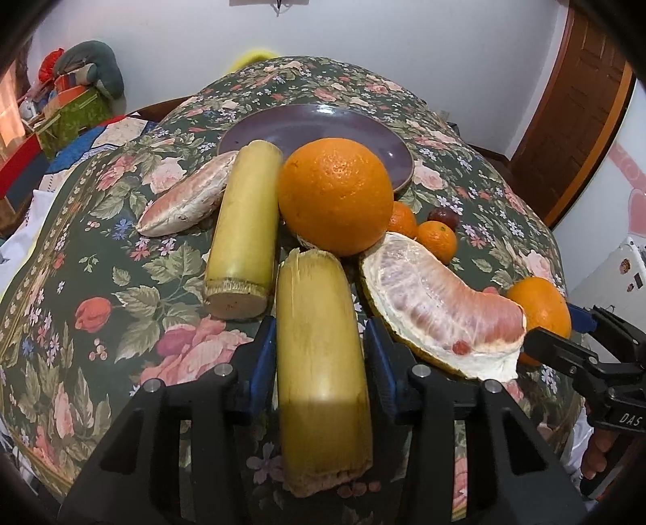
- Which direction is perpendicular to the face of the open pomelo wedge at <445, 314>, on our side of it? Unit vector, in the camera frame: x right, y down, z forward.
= x=-0.17, y=-0.42, z=-0.89
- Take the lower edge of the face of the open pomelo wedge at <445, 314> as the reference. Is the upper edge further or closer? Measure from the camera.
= further
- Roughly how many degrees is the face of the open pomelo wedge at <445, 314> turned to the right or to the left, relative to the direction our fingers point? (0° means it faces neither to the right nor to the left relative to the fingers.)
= to the left by 14°
